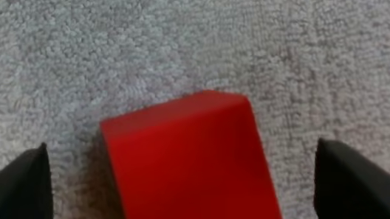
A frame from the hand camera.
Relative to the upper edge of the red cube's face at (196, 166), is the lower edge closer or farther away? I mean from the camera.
Farther away
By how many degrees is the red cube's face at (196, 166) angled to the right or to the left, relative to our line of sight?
Right by 17 deg
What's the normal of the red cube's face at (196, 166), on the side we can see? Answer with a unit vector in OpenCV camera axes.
(0.28, 0.08, -0.96)
